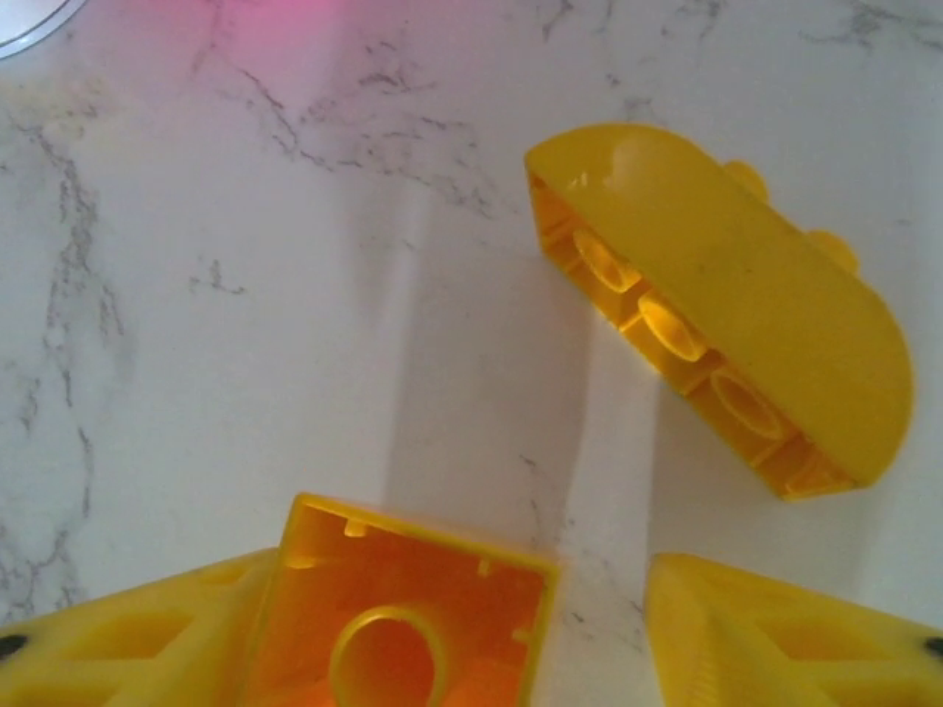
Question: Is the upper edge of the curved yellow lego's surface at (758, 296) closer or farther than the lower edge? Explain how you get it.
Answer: Normal (right, down, forward): [-0.21, -0.30, -0.93]
Result: farther

